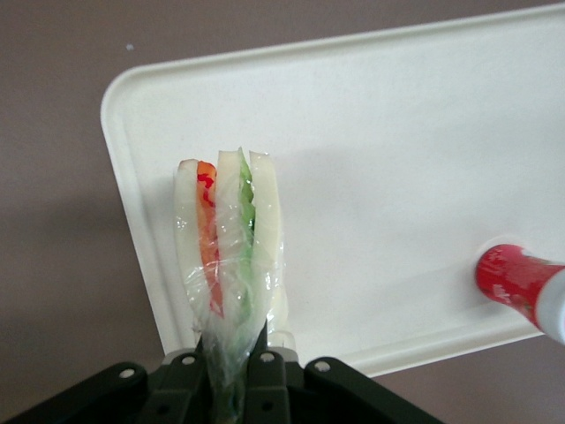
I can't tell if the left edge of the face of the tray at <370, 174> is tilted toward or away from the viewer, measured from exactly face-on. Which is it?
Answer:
Toward
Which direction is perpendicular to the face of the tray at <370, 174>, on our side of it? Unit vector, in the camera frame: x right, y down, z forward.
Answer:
x=0.13, y=0.16, z=-0.98
